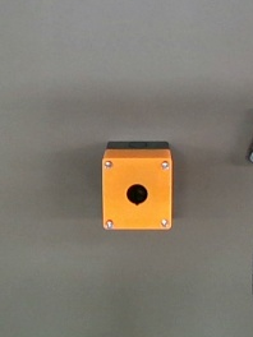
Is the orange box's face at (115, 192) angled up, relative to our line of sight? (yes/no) no
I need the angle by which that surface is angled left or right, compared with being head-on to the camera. left by 3°
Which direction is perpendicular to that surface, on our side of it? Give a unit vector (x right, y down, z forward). x=-0.03, y=0.31, z=-0.95
